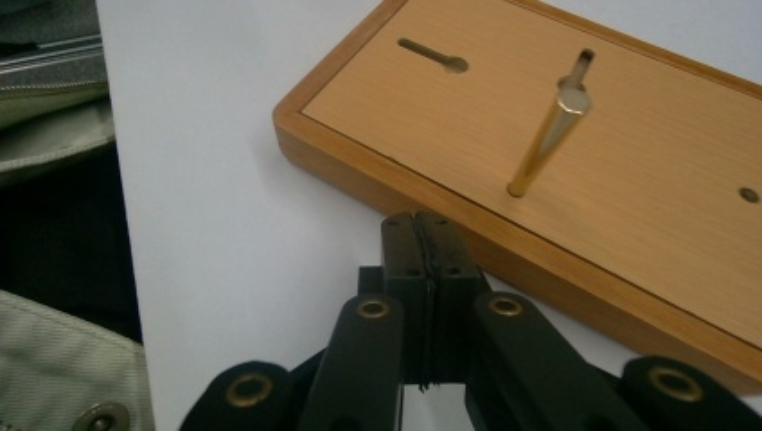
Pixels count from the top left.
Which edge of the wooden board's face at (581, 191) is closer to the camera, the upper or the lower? lower
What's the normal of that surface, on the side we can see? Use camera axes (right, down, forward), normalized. x=0.03, y=-0.46, z=-0.89
